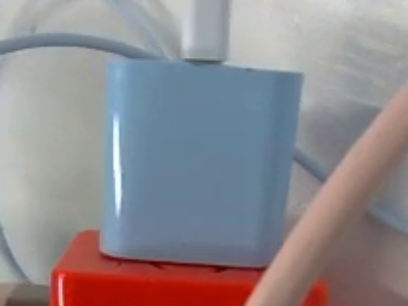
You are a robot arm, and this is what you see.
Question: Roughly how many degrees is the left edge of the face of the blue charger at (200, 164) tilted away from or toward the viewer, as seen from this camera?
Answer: away by 2 degrees

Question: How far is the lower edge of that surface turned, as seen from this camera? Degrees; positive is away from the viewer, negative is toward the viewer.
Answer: 2

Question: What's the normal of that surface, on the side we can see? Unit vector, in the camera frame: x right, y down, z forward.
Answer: (-0.03, 0.02, -1.00)

